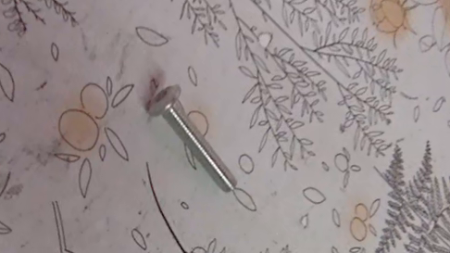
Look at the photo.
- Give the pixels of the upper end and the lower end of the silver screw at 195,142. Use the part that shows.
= 158,93 and 233,191
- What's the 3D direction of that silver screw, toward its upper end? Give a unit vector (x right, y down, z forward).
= (-0.57, -0.73, -0.38)
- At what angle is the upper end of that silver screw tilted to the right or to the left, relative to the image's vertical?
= 37 deg to the left
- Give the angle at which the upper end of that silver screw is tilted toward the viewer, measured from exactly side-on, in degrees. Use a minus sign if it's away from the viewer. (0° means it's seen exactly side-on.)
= 22
